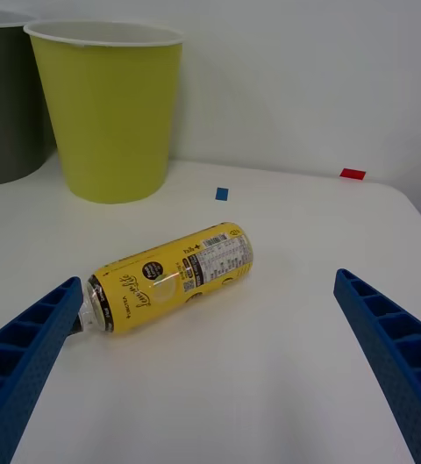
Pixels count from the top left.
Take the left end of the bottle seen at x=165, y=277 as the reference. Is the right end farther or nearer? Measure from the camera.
Farther
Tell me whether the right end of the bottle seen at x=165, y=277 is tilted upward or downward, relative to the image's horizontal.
Upward
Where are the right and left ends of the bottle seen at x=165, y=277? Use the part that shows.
x=248, y=240 and x=73, y=318
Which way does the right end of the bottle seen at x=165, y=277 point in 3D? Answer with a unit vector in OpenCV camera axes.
x=0.82, y=-0.33, z=0.47
